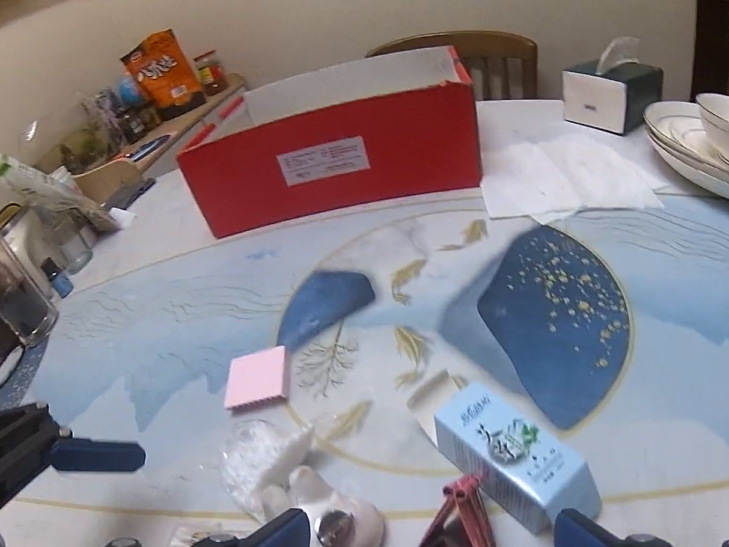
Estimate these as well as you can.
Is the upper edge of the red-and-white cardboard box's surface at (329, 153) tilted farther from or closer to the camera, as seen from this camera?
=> Closer.
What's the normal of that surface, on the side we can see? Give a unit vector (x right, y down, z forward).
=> [-0.06, 0.66, -0.75]
